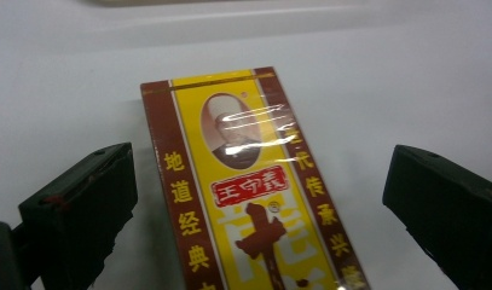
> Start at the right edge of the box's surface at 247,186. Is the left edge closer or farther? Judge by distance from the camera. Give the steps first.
Normal (right, down, forward): [0.22, -0.41, -0.89]
Result: Closer.
